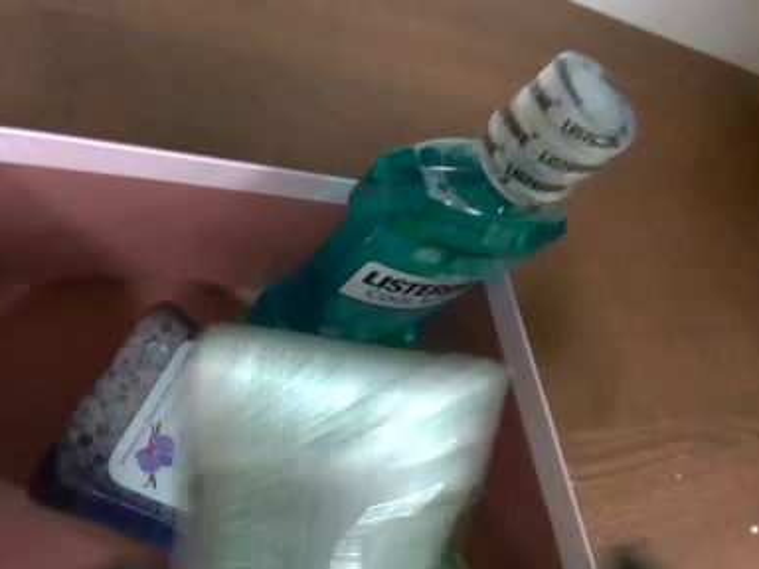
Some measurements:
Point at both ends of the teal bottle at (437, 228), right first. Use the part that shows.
(624, 97) and (270, 346)
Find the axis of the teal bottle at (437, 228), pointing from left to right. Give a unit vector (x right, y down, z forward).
[0.64, -0.43, -0.64]
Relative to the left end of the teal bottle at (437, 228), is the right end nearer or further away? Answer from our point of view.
Nearer
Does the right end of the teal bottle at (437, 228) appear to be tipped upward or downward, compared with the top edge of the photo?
Up
